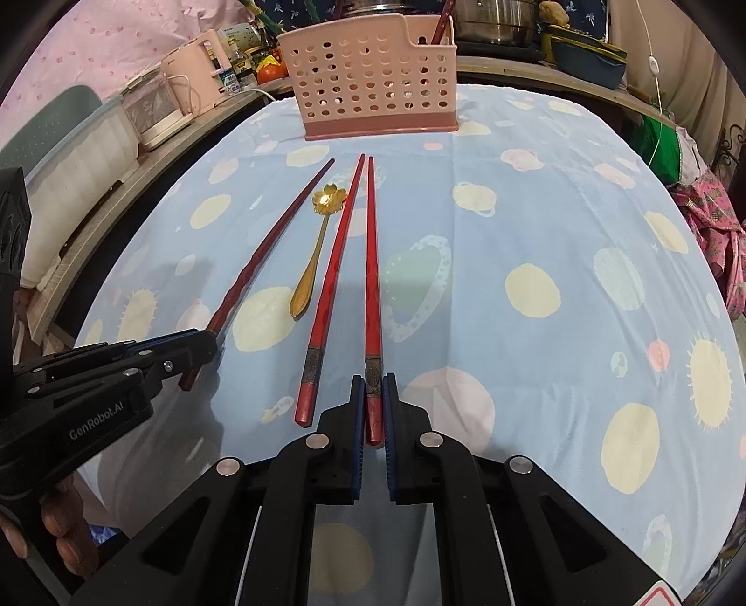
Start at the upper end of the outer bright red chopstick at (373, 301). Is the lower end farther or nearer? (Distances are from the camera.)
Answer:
Nearer
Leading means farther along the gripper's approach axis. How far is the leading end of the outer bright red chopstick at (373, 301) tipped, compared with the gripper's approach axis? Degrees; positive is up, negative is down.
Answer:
40
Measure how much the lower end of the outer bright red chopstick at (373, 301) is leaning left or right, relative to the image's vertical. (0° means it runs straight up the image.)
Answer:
1 degree right
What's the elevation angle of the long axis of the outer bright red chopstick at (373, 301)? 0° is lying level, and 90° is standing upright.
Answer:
3 degrees
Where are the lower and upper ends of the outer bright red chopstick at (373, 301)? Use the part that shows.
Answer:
(375, 446) and (370, 157)
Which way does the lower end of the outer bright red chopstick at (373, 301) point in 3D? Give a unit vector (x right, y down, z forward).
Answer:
x=0.01, y=0.79, z=-0.61
